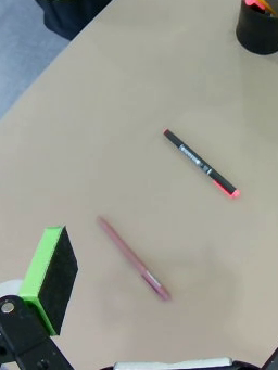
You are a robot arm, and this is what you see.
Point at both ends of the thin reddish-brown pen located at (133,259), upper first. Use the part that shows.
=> (98,217) and (168,299)
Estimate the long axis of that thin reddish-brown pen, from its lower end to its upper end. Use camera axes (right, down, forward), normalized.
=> x=-0.63, y=-0.73, z=0.27
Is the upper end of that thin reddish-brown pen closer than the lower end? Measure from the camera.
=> no
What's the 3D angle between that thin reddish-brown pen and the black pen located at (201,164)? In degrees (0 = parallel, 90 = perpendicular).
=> 4 degrees
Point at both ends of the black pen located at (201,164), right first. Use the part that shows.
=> (238,197) and (164,130)
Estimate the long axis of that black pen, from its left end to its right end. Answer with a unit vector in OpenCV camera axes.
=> x=0.69, y=0.68, z=-0.25
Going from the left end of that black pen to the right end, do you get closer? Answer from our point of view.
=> yes
